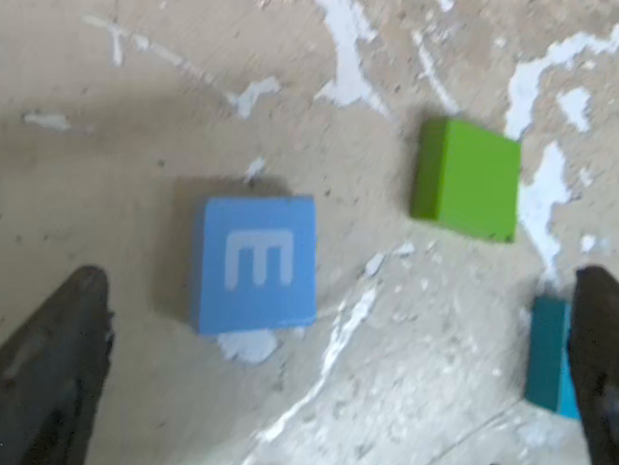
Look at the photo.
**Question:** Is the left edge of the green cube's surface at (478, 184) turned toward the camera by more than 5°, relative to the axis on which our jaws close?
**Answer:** Yep.

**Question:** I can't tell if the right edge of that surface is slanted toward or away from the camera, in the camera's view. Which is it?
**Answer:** Away.

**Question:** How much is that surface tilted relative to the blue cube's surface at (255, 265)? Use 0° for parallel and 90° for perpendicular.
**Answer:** 1°.

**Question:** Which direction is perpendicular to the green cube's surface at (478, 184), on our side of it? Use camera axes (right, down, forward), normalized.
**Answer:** (0.34, 0.03, -0.94)

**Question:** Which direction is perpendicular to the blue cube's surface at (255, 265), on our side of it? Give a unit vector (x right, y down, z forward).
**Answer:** (0.33, 0.03, -0.94)

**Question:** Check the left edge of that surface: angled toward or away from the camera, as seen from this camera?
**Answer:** Toward.

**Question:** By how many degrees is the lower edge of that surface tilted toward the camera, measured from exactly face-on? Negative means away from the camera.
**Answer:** -4

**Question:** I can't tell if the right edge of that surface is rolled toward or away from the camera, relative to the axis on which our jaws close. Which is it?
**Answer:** Away.

